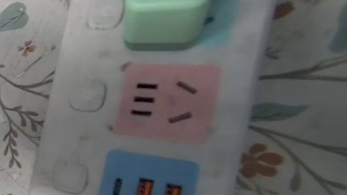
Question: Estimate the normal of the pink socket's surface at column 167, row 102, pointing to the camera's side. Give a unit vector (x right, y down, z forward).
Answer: (0.06, -0.25, -0.97)

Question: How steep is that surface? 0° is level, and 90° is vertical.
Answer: 1°

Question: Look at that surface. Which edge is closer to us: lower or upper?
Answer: lower

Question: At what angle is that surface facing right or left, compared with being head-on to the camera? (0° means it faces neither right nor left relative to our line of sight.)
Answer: 3° right

